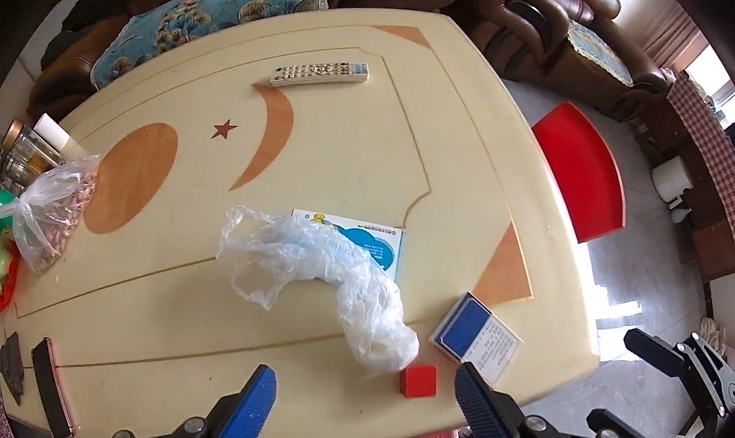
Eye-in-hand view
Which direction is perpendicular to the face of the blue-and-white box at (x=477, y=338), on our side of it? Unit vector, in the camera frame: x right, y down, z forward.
[0.09, -0.43, -0.90]
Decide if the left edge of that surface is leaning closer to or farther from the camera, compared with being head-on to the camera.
Closer
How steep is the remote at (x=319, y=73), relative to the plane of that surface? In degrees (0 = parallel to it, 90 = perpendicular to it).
0°
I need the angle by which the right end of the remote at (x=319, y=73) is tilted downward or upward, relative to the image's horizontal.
3° up
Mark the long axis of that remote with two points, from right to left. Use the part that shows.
(x=368, y=73) and (x=270, y=78)
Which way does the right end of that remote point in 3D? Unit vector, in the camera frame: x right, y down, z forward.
[0.99, -0.02, 0.11]
